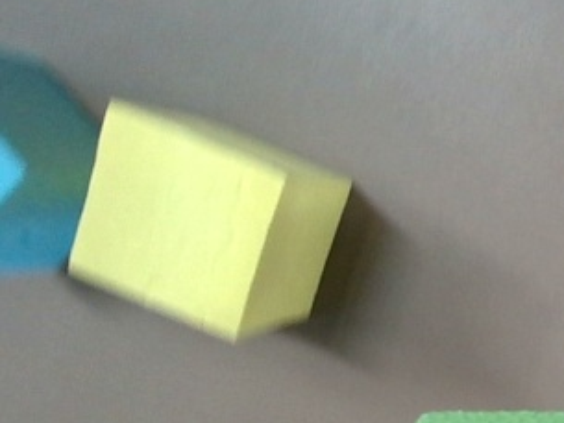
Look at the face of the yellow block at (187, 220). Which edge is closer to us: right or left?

Right.

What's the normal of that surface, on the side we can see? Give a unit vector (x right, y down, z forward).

(-0.46, 0.00, -0.89)

